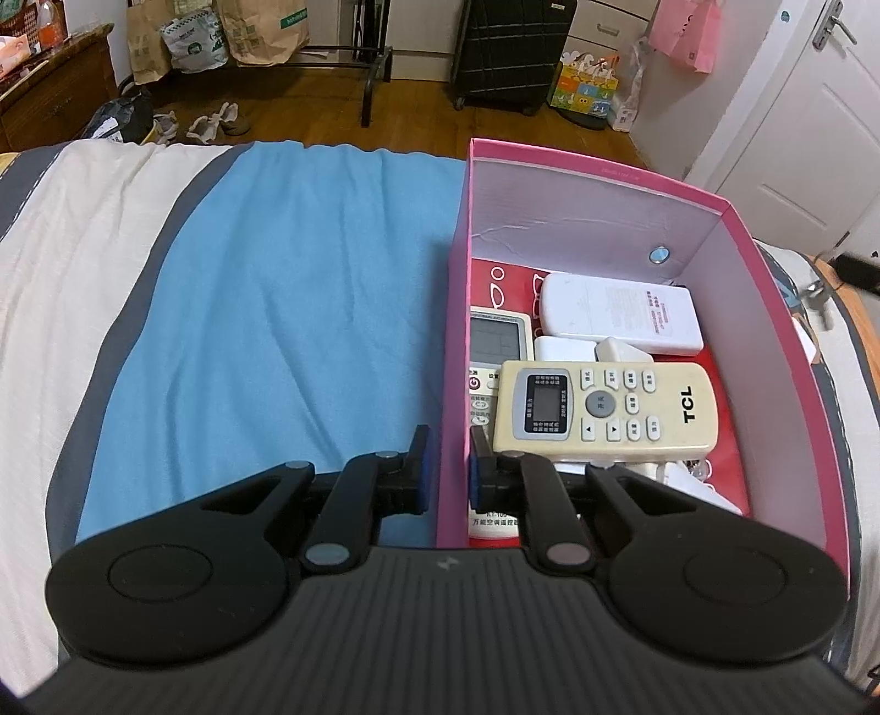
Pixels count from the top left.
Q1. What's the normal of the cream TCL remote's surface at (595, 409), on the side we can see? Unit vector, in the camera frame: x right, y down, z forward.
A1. x=-0.18, y=-0.53, z=-0.83

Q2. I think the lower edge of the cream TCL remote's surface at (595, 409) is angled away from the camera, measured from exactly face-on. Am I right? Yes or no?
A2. No.

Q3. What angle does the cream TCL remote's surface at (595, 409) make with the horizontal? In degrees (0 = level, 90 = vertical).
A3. 19°.

